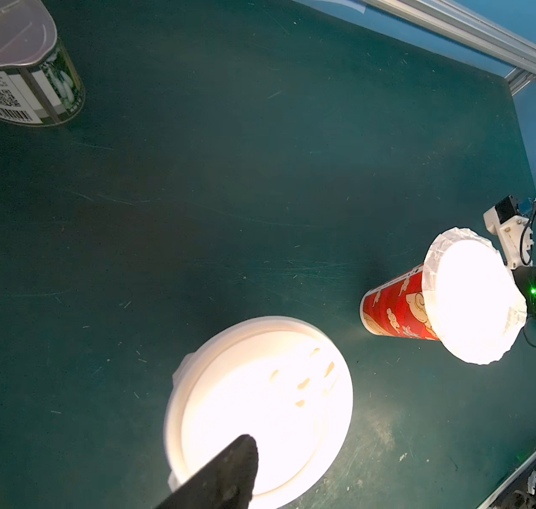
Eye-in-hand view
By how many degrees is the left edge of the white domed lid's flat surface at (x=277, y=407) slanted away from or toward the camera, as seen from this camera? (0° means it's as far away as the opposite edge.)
Toward the camera by 8°.
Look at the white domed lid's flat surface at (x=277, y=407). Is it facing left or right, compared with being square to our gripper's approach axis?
Right.
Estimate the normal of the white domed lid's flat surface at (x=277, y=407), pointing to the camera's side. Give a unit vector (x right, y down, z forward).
x=0.09, y=-0.17, z=-0.98
